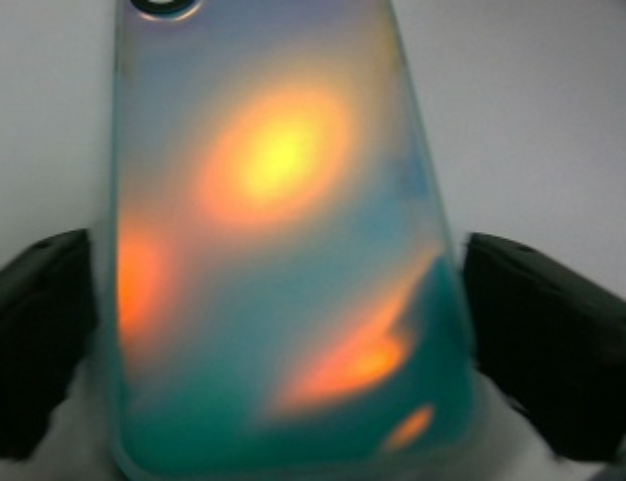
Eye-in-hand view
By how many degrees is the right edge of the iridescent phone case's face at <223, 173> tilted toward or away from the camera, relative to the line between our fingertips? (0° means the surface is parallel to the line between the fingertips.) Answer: 0°
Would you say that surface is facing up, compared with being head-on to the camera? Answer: Yes
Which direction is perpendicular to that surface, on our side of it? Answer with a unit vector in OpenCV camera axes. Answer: x=0.16, y=-0.35, z=-0.92
